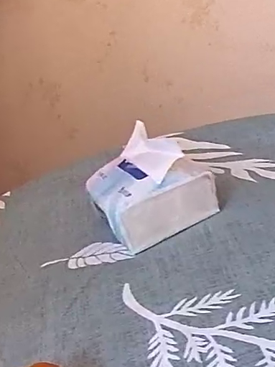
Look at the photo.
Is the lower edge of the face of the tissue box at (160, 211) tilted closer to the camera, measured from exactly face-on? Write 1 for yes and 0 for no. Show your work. Normal (right, down, forward): x=0.30, y=0.19, z=-0.93
Result: 0
